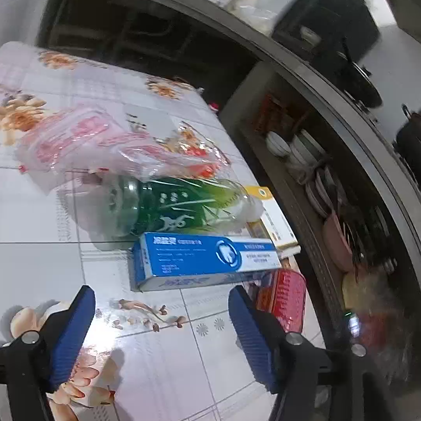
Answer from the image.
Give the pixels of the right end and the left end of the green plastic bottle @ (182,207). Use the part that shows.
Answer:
(262,208) and (102,207)
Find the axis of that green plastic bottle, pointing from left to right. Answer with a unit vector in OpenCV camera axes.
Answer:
x=0.72, y=0.00, z=0.69
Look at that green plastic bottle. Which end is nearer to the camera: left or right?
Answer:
The left end.
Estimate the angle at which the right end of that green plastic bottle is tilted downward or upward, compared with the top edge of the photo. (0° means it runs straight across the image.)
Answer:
0°.
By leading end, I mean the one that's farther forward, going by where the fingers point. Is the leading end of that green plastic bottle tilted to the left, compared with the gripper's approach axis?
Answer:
Nope.
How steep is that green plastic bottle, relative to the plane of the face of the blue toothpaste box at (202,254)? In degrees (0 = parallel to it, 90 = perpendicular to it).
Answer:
0°.
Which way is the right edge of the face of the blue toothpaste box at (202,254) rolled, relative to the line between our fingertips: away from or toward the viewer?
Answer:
Away from the viewer.
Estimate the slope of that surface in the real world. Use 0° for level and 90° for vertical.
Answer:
1°.
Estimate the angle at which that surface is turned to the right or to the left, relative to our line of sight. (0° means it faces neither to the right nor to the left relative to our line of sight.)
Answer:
38° to the right.
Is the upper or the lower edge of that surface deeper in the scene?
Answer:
The upper edge.
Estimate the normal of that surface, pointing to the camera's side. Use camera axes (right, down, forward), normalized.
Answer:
x=0.58, y=-0.55, z=-0.61
